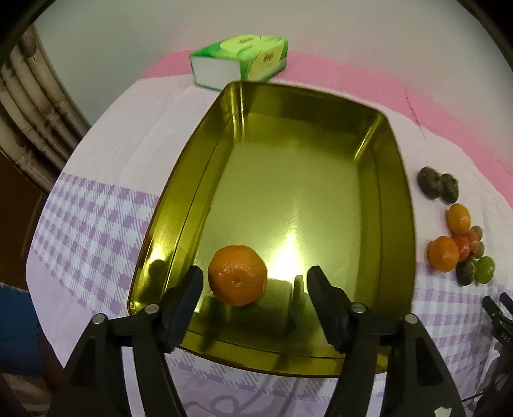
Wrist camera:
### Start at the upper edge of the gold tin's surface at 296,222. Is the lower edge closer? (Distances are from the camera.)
yes

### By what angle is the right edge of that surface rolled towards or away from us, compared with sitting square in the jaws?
2 deg towards us

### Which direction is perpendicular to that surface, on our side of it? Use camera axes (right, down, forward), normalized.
[-0.01, -0.42, -0.91]

